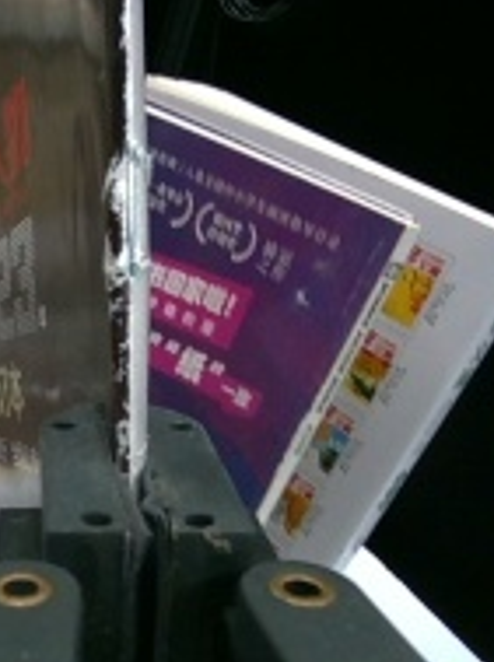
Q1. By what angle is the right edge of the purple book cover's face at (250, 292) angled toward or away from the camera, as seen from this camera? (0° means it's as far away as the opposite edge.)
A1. 37° toward the camera

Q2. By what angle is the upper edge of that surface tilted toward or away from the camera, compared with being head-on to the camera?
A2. 3° away from the camera

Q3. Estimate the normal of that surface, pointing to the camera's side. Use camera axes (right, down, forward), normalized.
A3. x=-0.61, y=-0.01, z=-0.79

